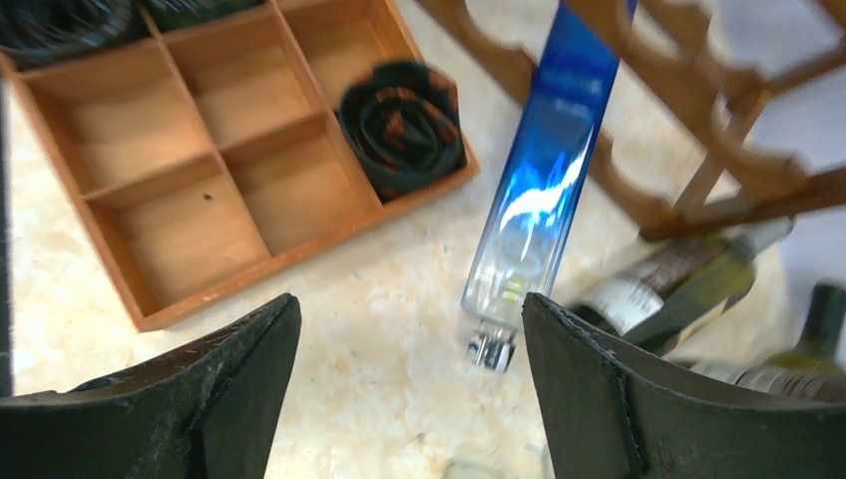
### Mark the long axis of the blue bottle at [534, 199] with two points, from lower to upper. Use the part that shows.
[480, 365] and [595, 10]

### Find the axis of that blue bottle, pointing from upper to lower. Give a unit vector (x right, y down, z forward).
[-0.33, 0.94, -0.10]

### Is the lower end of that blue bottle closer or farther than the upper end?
closer

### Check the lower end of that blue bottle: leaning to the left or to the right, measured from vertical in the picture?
left

